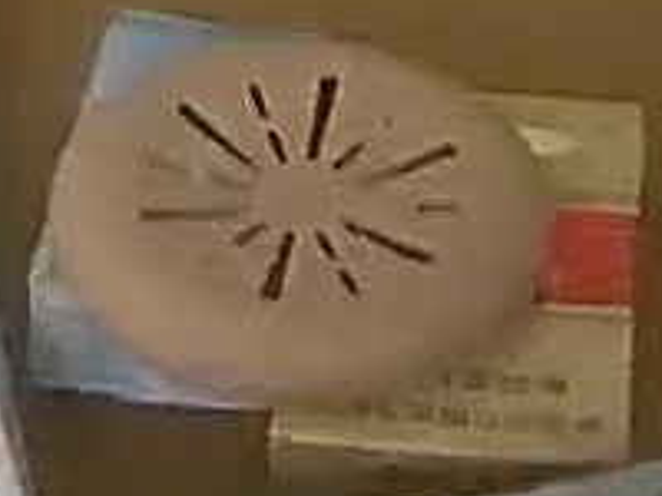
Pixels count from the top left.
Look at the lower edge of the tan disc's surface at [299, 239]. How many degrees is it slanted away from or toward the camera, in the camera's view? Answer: Toward by 37°.
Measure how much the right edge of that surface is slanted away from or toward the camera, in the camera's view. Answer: Away by 3°.
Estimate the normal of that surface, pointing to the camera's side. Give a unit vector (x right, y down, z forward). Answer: [0.05, -0.60, -0.80]
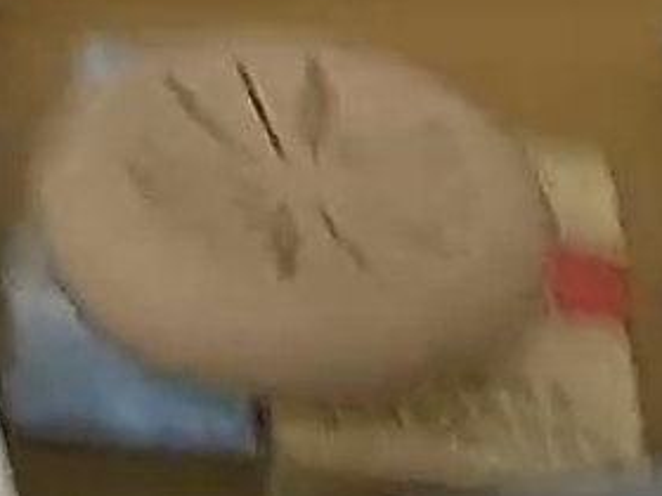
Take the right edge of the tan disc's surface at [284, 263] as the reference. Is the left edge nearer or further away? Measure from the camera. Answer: Nearer.
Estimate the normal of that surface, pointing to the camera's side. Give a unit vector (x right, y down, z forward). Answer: [0.16, -0.77, -0.62]
